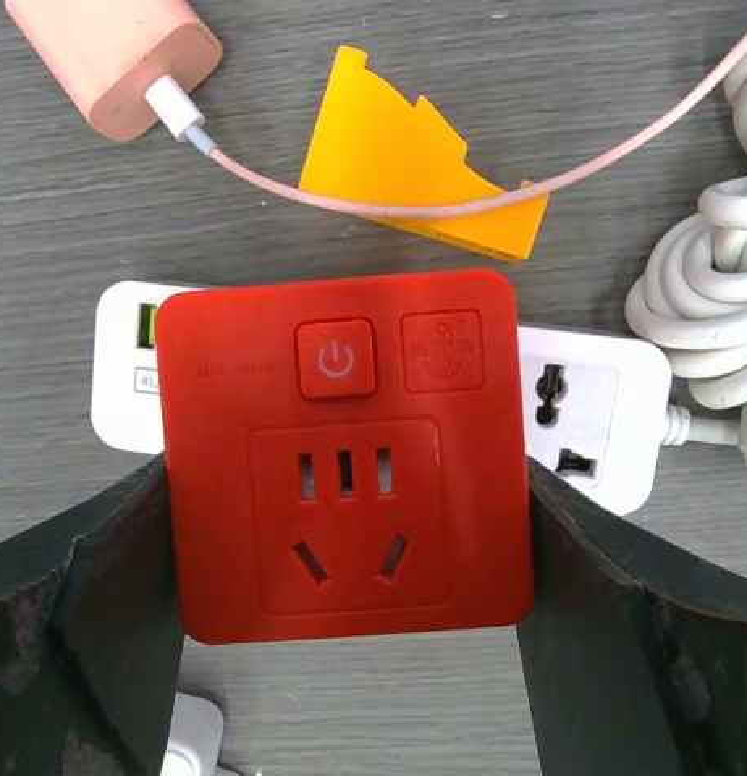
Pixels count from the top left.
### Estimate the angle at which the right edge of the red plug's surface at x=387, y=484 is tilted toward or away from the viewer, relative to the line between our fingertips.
1 degree toward

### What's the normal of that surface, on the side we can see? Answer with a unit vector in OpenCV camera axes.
(-0.01, 0.05, -1.00)

